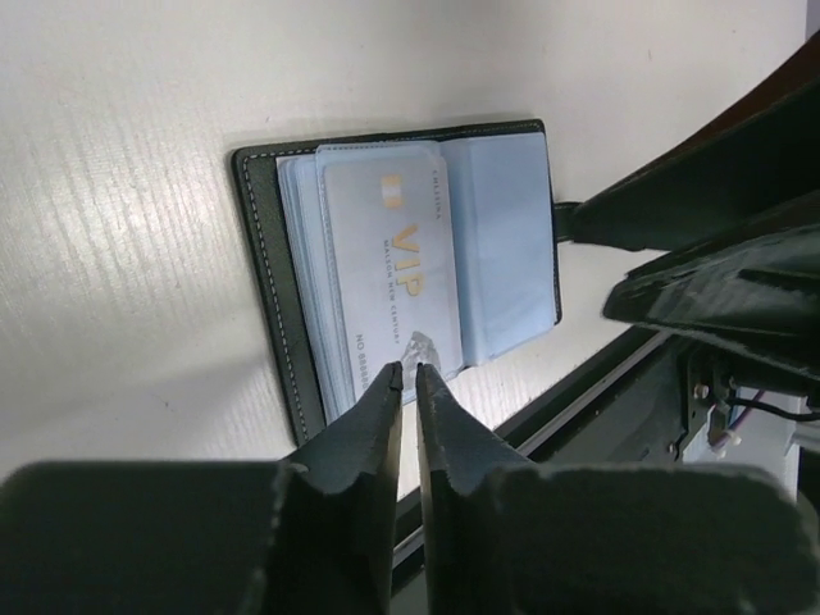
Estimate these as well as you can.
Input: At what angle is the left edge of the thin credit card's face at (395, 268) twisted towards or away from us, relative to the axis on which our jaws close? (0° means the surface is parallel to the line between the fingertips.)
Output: 42° towards us
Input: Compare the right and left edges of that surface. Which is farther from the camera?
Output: The right edge
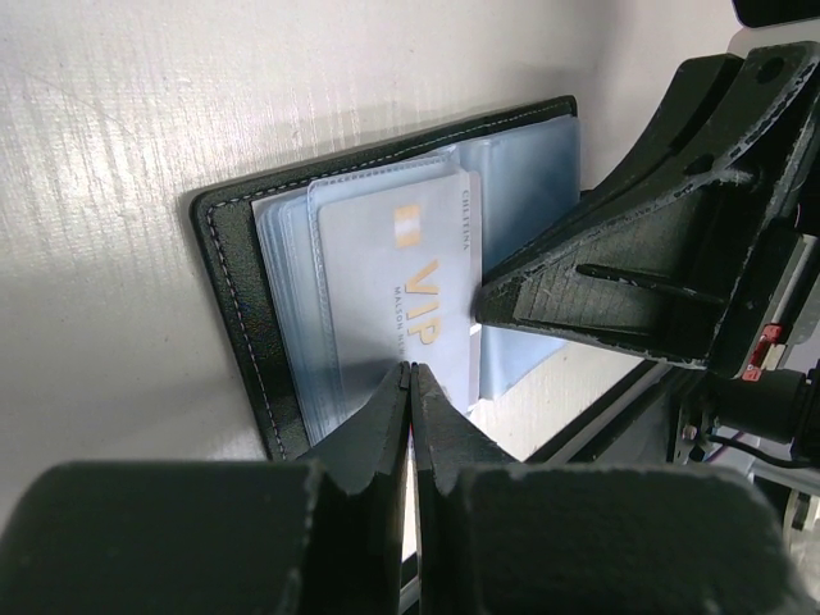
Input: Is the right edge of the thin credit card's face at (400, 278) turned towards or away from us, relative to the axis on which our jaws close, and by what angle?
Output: 39° away from us
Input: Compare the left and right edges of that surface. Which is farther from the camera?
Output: The right edge
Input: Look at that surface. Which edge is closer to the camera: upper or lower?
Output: The upper edge
